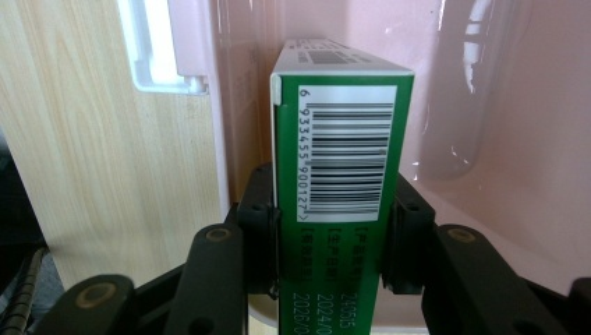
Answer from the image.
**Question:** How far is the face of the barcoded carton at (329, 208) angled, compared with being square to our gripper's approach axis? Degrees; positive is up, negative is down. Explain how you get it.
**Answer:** Normal (right, down, forward): [0.04, 0.37, -0.93]
Fingers: [-0.01, -0.31, 0.95]
Result: -4

